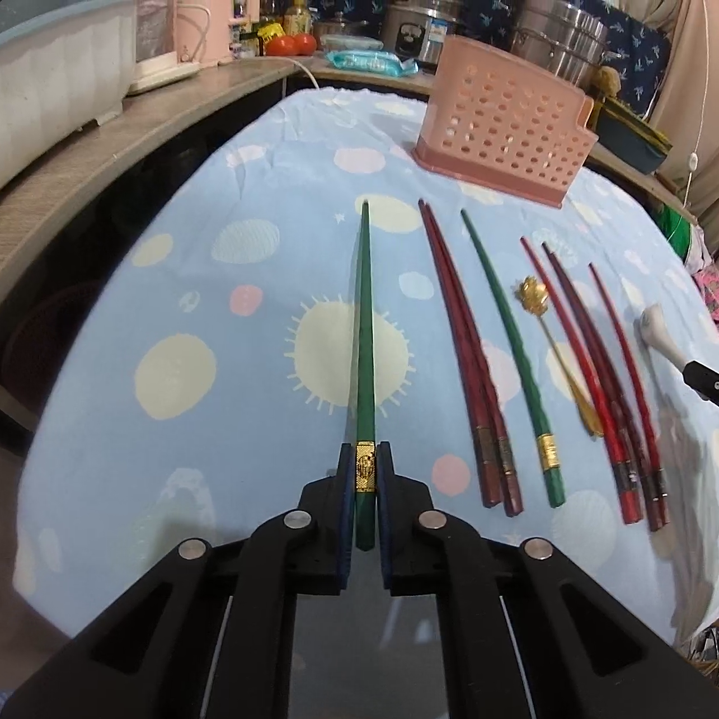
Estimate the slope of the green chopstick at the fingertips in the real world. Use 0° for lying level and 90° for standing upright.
10 deg.

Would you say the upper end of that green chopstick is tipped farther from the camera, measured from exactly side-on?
Yes.

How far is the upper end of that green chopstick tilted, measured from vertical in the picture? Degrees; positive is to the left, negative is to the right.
1

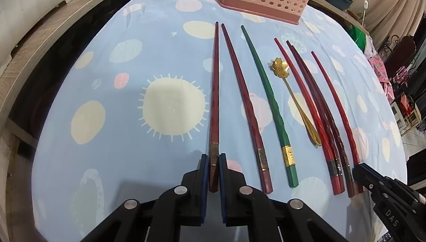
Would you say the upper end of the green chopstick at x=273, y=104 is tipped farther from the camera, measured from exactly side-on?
Yes.

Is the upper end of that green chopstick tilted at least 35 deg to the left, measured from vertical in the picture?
No.

